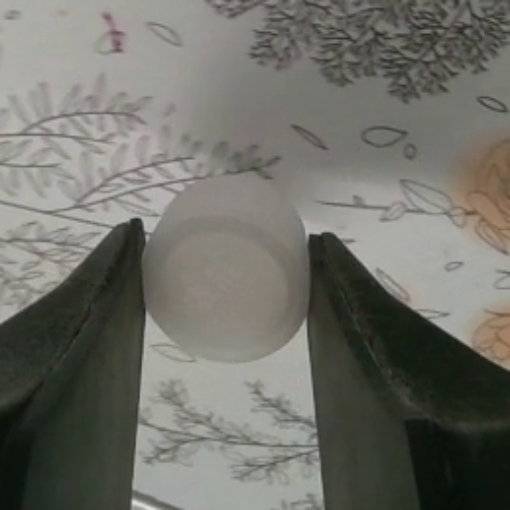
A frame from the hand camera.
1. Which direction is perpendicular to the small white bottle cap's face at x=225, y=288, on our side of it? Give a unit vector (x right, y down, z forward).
[-0.03, 0.47, -0.88]
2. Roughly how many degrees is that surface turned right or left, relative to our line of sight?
4 deg left.
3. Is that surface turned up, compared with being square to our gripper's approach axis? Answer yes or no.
Yes.
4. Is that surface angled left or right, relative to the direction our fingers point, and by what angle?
3 deg left.
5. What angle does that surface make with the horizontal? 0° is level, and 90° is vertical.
12 deg.
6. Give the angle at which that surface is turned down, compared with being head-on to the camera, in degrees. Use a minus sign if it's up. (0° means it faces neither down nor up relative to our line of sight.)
31
